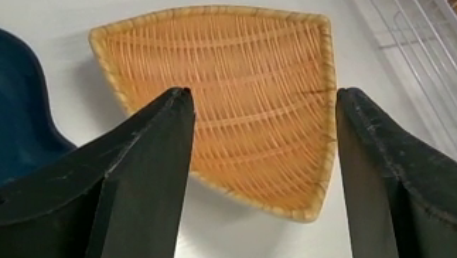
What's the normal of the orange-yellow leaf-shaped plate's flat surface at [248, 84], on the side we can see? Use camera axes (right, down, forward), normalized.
[0.22, -0.42, -0.88]

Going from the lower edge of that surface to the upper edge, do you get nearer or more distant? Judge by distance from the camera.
more distant

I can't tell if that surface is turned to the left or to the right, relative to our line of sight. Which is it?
to the right

